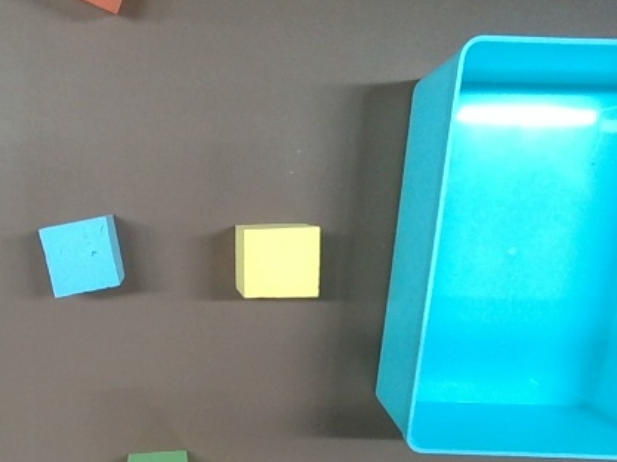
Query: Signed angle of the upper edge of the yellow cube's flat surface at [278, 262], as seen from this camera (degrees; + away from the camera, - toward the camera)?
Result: -6
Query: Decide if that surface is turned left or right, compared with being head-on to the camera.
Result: right
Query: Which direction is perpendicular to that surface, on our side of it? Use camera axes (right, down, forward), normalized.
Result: [0.22, 0.05, -0.98]
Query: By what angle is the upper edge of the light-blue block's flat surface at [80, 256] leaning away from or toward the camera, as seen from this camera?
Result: 5 degrees toward the camera
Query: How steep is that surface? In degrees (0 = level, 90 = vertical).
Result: 1 degree
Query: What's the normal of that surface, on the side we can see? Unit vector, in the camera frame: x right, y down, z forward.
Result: [0.24, 0.05, -0.97]
